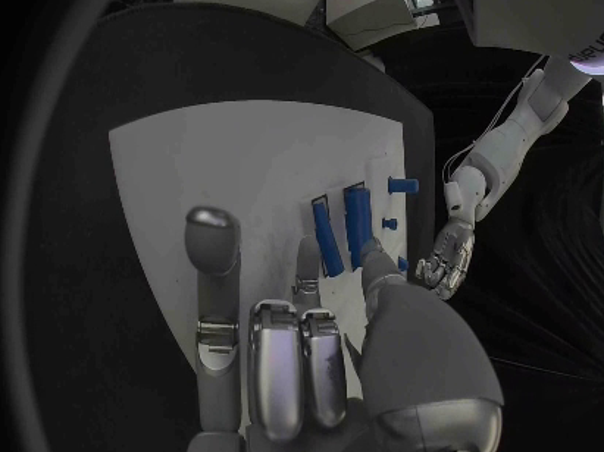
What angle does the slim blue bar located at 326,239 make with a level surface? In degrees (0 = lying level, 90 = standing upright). 9°
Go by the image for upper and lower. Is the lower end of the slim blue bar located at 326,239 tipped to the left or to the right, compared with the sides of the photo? To the right
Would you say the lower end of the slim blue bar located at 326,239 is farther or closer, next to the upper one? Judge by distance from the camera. Farther
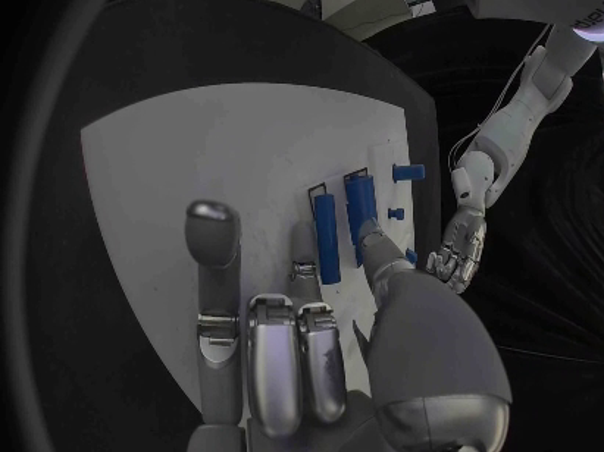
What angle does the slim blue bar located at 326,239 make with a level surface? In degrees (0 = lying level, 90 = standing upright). 1°
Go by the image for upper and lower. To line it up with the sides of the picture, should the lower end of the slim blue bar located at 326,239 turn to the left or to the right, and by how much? Turn it to the left by 5°
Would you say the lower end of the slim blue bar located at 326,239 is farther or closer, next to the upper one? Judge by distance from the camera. Farther
